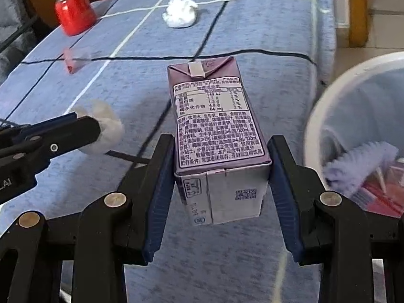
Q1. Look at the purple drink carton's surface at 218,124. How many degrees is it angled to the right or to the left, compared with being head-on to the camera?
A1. 2° to the left

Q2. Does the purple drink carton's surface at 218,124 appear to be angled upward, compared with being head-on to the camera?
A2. yes

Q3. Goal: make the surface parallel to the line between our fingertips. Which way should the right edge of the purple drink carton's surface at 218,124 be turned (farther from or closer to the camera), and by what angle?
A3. turn it 2° farther from the camera

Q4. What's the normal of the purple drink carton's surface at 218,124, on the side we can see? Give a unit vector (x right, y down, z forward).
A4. (-0.06, -0.57, -0.82)

